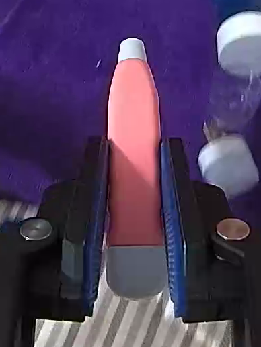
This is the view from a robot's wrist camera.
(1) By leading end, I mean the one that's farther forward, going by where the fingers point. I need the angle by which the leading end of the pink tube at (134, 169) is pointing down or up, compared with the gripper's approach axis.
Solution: 40° up
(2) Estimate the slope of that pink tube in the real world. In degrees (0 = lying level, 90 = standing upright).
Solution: 5°
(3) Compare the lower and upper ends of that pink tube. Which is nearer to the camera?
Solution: lower
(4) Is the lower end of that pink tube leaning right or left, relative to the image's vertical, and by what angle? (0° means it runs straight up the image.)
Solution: 0°
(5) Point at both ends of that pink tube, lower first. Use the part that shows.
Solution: (135, 298) and (134, 38)
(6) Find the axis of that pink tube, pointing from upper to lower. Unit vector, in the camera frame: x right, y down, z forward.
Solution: x=0.00, y=0.95, z=-0.30
